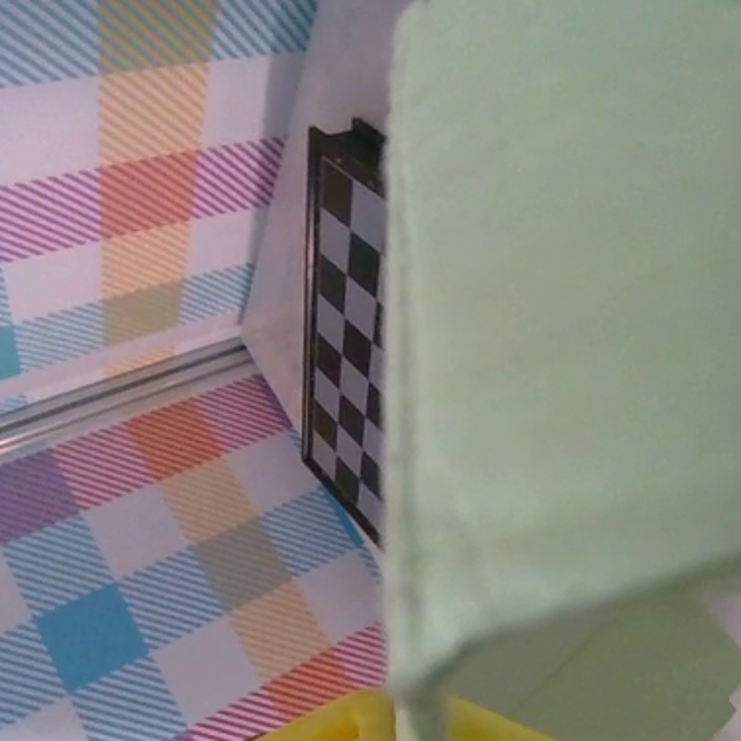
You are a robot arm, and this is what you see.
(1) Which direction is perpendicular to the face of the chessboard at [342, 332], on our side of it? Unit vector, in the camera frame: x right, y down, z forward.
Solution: (-0.81, 0.31, -0.49)
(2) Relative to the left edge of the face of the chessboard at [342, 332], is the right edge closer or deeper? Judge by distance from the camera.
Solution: closer
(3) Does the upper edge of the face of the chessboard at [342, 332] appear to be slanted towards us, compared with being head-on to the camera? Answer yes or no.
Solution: yes
